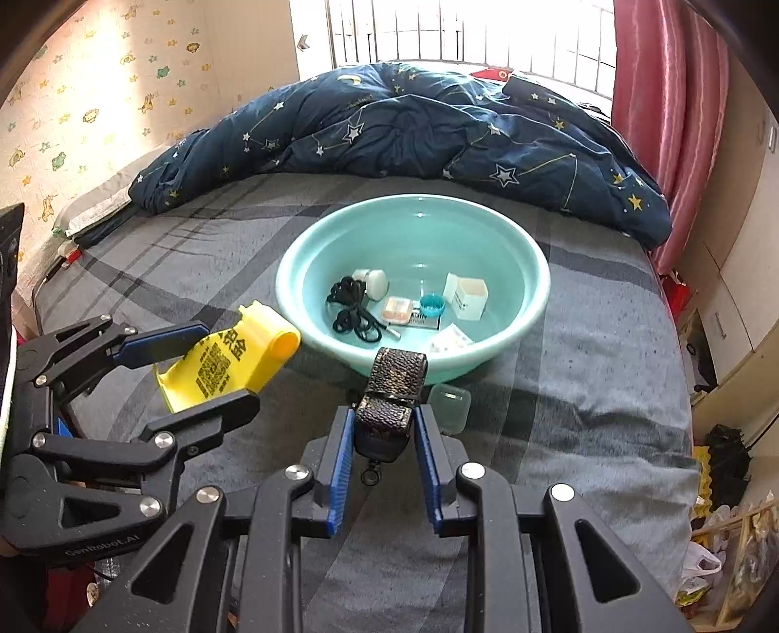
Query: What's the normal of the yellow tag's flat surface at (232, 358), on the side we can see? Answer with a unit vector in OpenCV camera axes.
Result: [-0.32, -0.37, -0.87]
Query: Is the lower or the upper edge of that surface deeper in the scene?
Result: the upper edge
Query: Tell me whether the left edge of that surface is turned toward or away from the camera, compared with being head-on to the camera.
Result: away from the camera
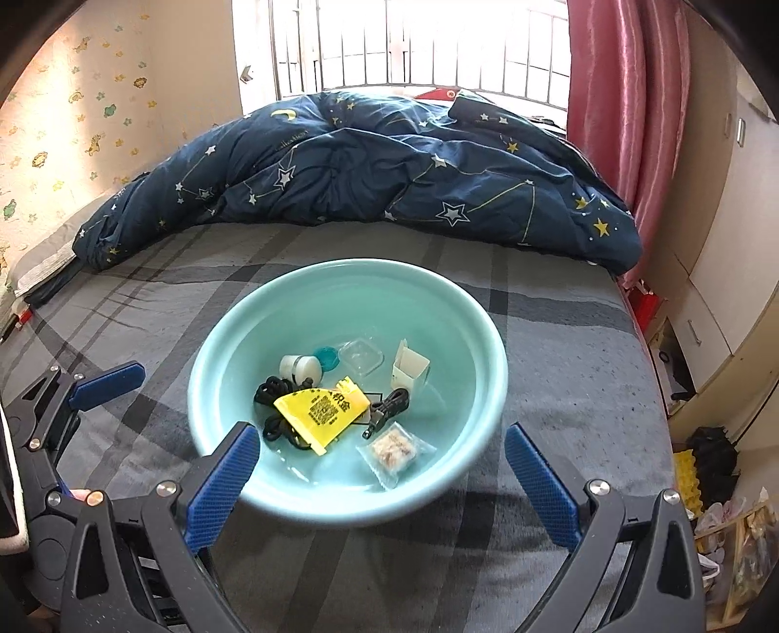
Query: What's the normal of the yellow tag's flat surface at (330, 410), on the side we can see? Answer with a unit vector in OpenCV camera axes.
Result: [0.45, -0.19, -0.87]
